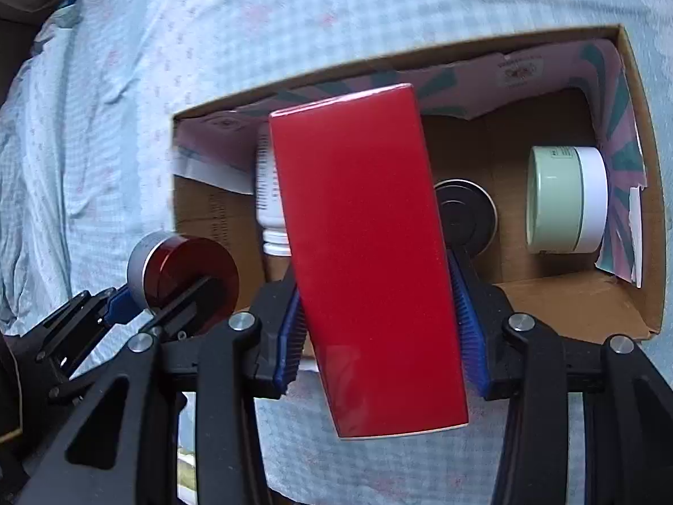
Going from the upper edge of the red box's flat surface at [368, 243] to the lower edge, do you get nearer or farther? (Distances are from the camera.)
Farther
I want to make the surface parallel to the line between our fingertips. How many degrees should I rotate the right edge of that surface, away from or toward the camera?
Turn it 2° toward the camera
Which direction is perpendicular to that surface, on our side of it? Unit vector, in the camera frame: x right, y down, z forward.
x=-0.08, y=0.29, z=-0.95
